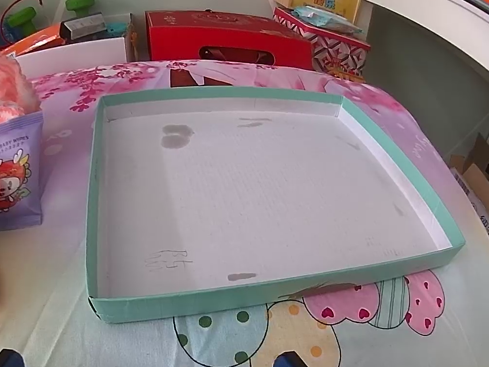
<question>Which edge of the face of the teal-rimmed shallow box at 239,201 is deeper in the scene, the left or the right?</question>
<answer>right</answer>
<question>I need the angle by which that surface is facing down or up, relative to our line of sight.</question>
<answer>45° up</answer>
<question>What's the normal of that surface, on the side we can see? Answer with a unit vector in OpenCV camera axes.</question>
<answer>[0.16, -0.75, -0.65]</answer>
